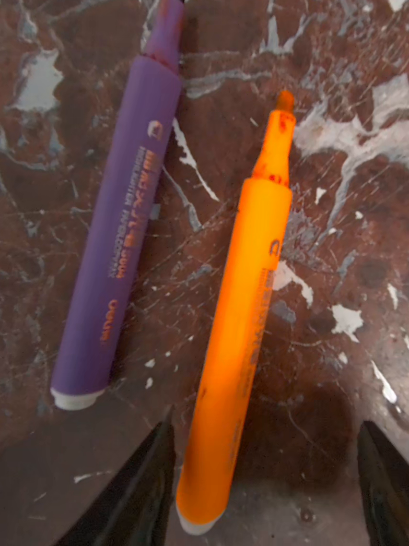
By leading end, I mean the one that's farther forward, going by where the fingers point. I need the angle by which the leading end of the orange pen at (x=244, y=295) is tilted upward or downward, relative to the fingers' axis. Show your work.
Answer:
Ends: upper (x=287, y=91); lower (x=193, y=534)
Axis, lower to upper (right, down, forward): [0.21, -0.97, -0.11]
Fingers: [0.15, -0.49, 0.86]
Result: upward by 65°
